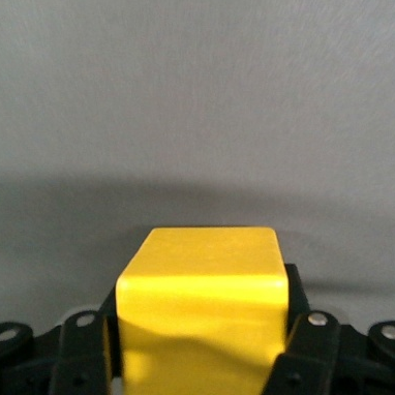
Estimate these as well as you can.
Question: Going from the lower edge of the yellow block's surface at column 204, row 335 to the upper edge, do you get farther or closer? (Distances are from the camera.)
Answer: closer

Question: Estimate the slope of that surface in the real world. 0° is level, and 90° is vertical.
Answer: 1 degree

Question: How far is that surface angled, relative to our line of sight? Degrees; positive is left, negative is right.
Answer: 4

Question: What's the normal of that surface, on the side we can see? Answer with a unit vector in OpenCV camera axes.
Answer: x=-0.08, y=0.20, z=-0.98

